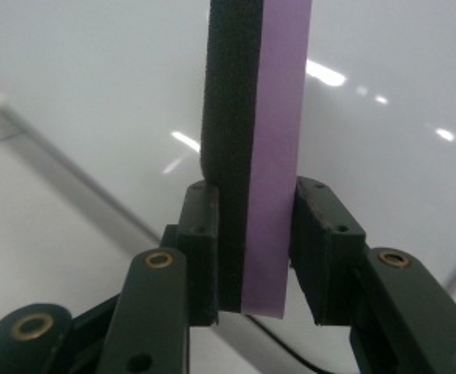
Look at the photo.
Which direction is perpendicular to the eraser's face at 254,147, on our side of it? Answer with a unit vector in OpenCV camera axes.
(-0.23, 0.17, -0.96)
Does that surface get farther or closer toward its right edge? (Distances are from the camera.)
Closer
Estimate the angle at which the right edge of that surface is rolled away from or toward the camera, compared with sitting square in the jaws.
Toward by 14°
